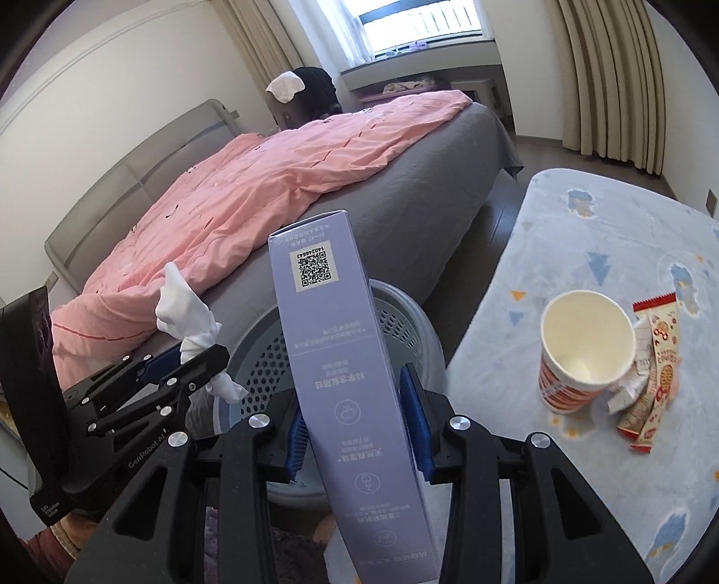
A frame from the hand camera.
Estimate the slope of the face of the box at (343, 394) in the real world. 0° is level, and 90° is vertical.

30°.

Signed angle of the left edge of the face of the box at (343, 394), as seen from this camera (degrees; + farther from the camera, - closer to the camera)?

10

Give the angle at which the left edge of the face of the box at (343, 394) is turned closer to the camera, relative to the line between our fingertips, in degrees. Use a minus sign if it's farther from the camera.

-7

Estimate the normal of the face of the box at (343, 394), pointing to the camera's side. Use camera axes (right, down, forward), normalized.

(-0.11, -0.24, -0.97)

